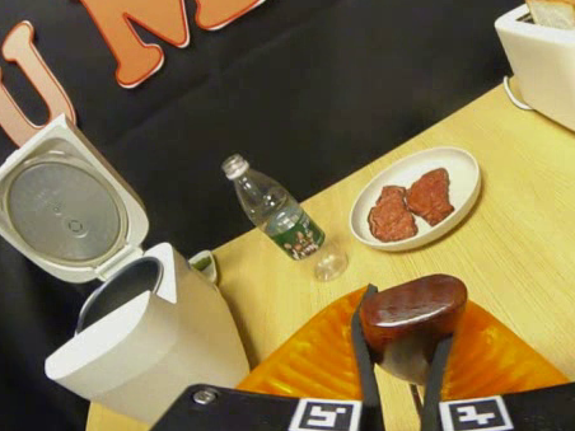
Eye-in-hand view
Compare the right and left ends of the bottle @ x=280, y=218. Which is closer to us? left
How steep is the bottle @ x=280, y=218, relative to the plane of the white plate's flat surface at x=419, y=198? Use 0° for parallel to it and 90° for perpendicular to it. 82 degrees
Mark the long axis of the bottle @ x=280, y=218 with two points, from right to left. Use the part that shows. x=339, y=273 and x=225, y=159
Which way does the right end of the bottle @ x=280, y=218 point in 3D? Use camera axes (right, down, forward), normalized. (0.62, 0.71, 0.34)
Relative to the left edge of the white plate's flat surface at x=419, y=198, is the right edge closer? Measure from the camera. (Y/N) Y
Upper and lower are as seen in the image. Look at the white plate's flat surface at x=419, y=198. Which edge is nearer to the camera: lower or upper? lower
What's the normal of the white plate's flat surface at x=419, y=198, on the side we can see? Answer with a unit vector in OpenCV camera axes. (-0.61, -0.64, -0.47)
